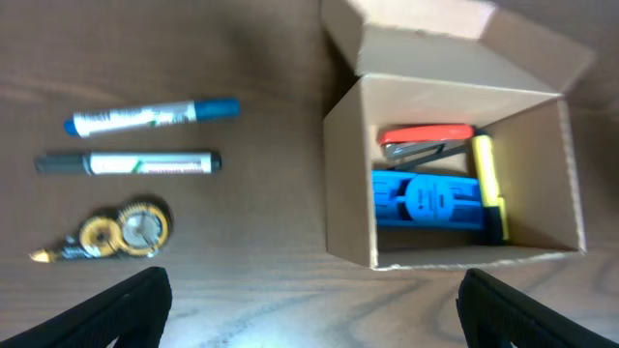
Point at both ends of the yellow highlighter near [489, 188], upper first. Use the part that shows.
[478, 134] and [500, 244]

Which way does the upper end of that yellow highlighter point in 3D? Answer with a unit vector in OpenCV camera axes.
x=-0.09, y=-0.98, z=0.20

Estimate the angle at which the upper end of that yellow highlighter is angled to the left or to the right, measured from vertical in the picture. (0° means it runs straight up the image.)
11° to the left

